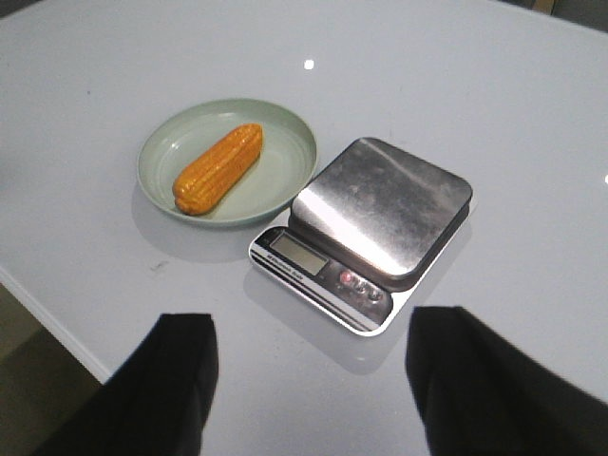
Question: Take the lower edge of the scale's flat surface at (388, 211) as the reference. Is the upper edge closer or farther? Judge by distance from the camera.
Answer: Farther.

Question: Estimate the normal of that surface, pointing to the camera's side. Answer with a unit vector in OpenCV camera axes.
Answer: (-0.02, -0.63, -0.78)

